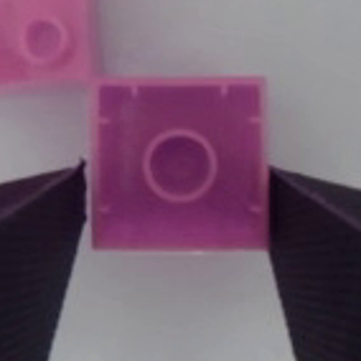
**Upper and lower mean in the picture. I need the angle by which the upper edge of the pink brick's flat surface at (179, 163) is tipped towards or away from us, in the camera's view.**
8 degrees towards

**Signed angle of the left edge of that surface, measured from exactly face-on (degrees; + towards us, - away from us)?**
-2

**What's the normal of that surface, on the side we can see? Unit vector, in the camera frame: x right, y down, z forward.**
(-0.03, 0.16, -0.99)

